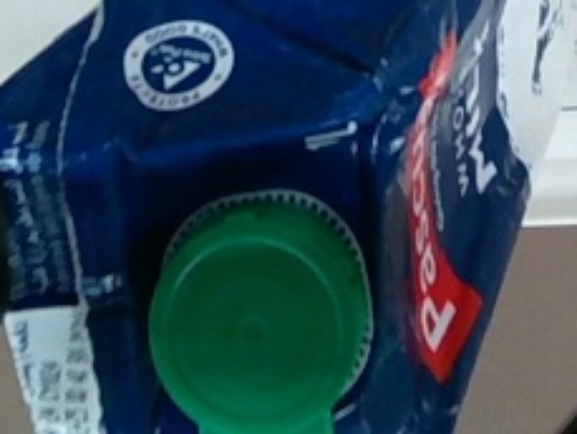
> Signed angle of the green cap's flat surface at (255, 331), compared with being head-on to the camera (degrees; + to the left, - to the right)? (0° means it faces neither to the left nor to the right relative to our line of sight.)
18
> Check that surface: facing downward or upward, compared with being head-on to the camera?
down
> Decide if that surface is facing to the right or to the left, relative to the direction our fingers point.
left
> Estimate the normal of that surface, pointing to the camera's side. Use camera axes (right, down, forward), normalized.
[-0.24, 0.42, -0.88]
